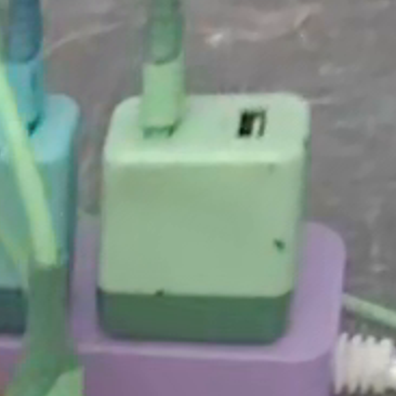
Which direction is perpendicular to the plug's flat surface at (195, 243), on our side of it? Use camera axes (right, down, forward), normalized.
[-0.08, 0.49, -0.87]
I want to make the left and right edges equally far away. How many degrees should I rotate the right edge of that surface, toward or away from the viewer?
Turn it 6 deg away from the viewer
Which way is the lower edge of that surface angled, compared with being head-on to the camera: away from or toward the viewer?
Away
